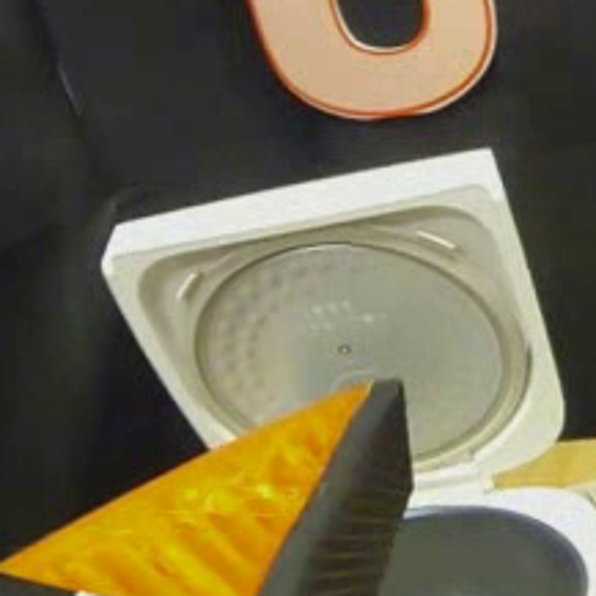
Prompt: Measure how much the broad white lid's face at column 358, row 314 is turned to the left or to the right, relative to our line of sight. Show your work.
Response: Normal (right, down, forward): x=-0.16, y=0.60, z=-0.79
Result: to the left by 7 deg

